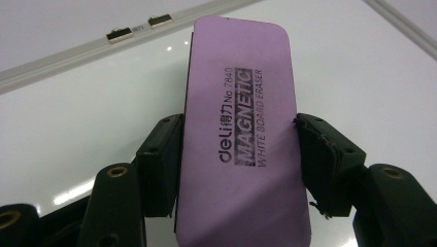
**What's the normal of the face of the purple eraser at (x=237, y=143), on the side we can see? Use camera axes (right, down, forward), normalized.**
(0.11, -0.37, -0.92)

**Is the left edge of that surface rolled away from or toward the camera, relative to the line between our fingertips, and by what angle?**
Toward by 6°.

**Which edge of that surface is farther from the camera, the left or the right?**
Right.

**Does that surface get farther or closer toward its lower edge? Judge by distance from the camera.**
Closer.

